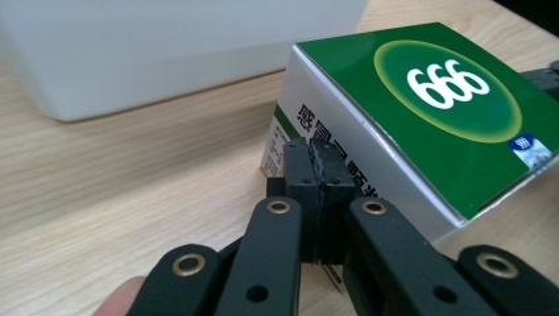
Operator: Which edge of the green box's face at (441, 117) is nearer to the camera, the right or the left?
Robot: Left.
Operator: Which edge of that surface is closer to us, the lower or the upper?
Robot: Lower.
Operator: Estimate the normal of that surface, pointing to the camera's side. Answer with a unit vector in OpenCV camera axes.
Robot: (0.17, -0.59, -0.79)
